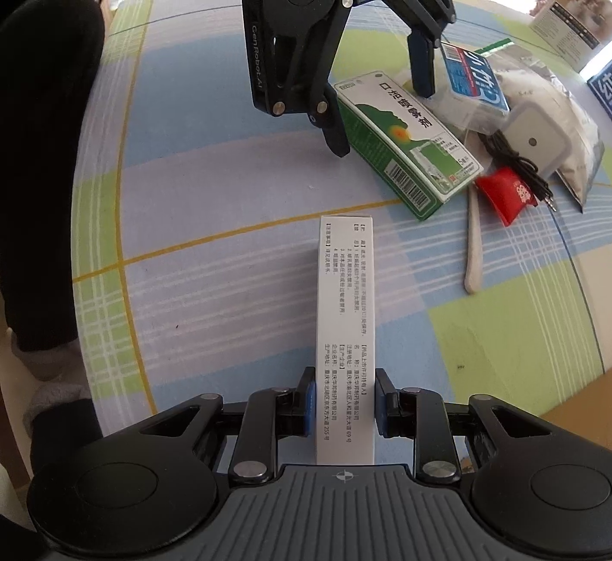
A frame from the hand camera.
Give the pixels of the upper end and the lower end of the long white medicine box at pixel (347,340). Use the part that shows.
(346,215) and (346,465)
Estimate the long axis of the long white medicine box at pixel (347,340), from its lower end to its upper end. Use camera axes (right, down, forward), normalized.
(0.02, -0.97, 0.23)
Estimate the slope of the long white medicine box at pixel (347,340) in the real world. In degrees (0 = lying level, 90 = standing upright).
1 degree
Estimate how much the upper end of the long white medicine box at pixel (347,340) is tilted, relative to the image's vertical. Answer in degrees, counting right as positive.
0
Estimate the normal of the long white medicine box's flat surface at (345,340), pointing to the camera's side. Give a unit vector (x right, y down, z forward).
(-0.03, -0.23, -0.97)
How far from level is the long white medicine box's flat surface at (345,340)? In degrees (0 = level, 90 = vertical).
7 degrees
